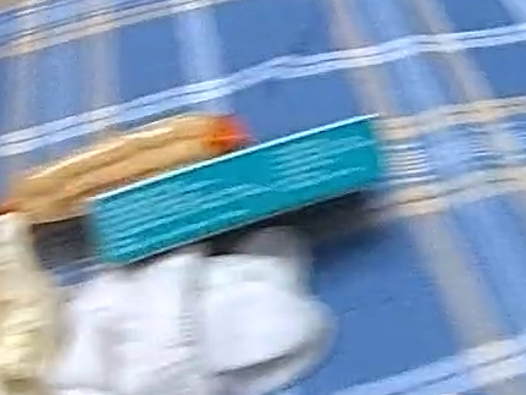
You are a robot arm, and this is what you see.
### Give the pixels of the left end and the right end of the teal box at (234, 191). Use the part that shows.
(87, 241) and (383, 146)

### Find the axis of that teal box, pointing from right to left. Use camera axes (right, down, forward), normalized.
[-0.95, 0.29, -0.08]

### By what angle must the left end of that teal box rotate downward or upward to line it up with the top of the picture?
turn it 18 degrees upward

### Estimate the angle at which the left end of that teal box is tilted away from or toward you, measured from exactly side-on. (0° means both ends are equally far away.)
3 degrees toward me

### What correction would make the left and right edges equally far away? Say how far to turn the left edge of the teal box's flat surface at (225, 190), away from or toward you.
0 degrees

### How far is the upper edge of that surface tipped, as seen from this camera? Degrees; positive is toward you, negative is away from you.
-7

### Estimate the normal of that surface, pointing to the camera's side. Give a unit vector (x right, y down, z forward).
[0.05, -0.10, -0.99]

